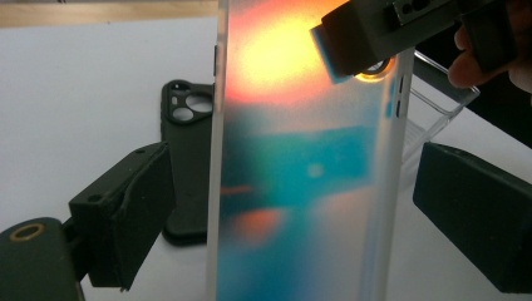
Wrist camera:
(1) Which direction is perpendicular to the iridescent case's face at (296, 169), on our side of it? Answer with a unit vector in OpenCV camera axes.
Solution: (0.18, 0.15, -0.97)
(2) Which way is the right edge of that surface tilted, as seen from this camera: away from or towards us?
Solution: Away from us
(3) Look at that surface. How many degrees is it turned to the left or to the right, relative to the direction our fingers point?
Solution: To the right by 10 degrees
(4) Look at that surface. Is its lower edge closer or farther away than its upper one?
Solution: Farther away
